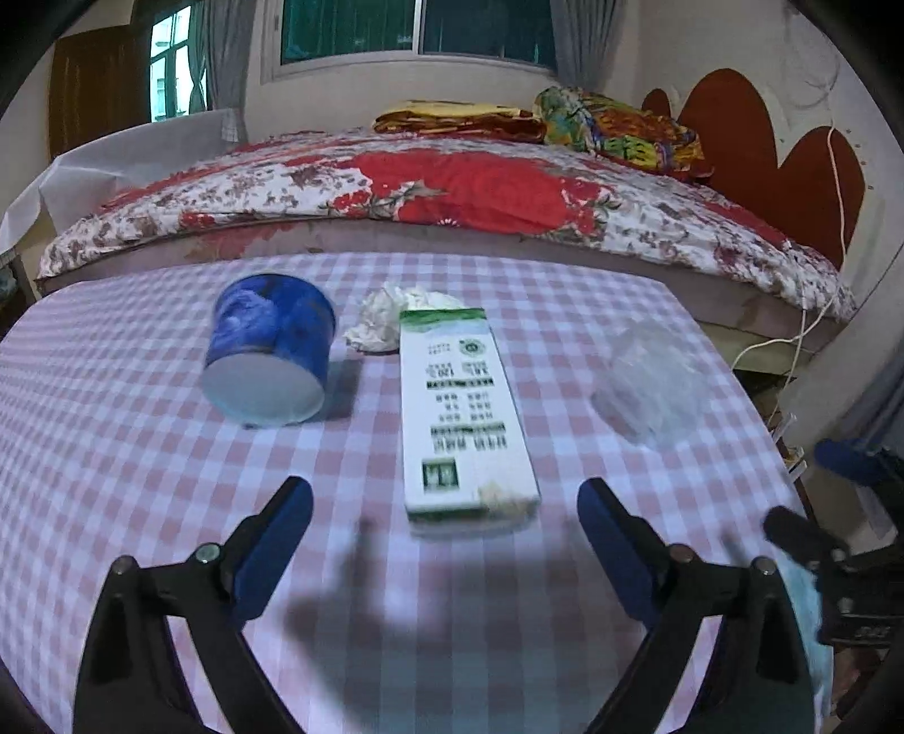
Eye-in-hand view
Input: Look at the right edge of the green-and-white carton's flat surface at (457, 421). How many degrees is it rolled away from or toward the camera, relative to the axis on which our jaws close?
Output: away from the camera by 1°
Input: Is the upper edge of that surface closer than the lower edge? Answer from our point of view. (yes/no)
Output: no
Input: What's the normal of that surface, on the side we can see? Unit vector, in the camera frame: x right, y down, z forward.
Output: (0.05, -0.72, -0.70)
